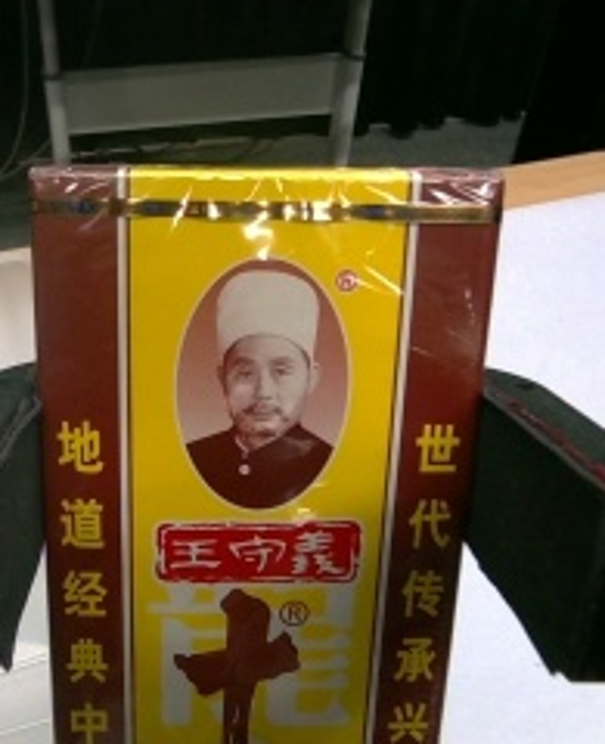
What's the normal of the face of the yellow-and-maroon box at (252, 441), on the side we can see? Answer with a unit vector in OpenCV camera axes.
x=0.17, y=0.20, z=-0.96

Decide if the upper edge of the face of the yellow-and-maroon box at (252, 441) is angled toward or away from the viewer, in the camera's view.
Toward

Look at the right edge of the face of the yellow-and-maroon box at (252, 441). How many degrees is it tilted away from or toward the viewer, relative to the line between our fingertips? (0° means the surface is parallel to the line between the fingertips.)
0°

